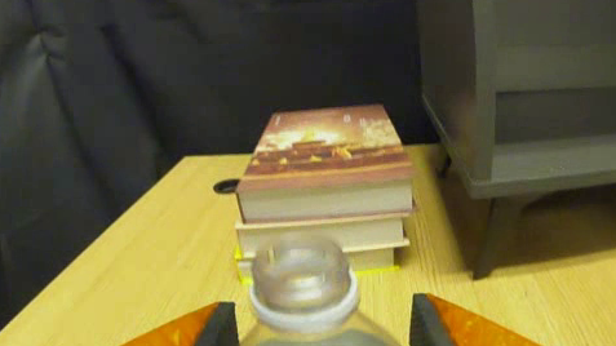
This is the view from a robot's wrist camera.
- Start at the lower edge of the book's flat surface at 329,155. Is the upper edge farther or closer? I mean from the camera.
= Farther.
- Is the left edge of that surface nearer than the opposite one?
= No.
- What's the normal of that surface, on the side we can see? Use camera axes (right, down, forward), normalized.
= (-0.13, -0.87, -0.47)
